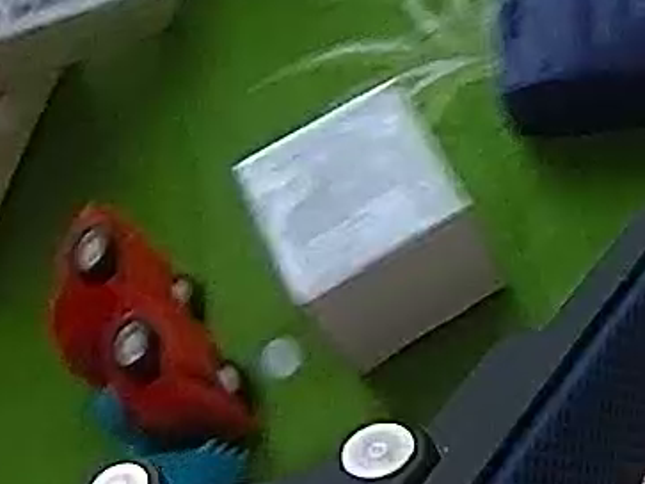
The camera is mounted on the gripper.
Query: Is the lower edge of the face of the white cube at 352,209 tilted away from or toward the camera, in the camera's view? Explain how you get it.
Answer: Normal (right, down, forward): (-0.32, -0.49, -0.81)
Result: toward
